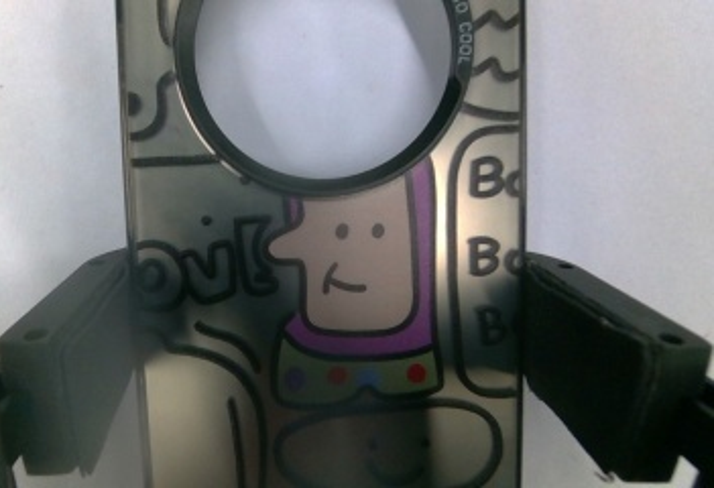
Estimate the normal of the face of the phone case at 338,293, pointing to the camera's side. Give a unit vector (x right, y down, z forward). (0.12, 0.10, -0.99)
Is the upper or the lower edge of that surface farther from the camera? the lower edge
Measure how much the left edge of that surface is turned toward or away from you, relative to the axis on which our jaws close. 3° away from me
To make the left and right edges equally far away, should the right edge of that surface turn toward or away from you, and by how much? turn it 5° toward me
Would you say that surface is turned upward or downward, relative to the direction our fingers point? upward
